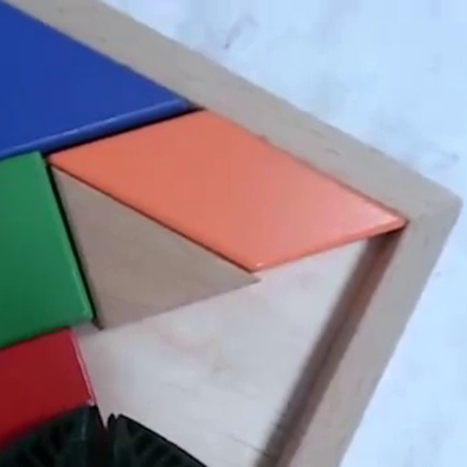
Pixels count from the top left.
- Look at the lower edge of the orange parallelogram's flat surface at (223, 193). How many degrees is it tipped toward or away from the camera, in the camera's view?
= toward by 15°
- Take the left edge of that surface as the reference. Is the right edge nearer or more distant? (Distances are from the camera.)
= more distant
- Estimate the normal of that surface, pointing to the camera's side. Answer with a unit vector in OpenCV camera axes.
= (0.27, -0.20, -0.94)
